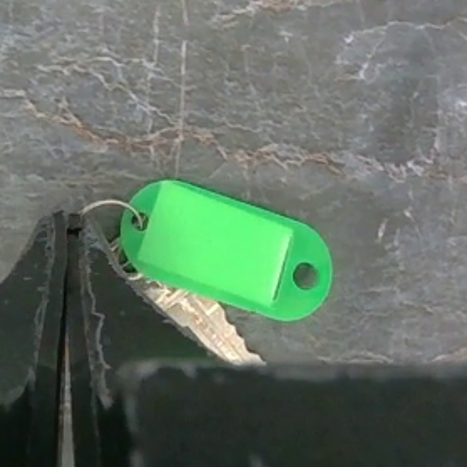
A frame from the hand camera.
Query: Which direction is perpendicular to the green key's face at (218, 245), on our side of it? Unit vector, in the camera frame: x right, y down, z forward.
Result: [0.28, 0.06, -0.96]
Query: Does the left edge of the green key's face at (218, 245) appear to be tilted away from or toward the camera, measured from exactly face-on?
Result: toward the camera
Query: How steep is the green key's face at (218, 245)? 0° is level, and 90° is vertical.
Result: 6°
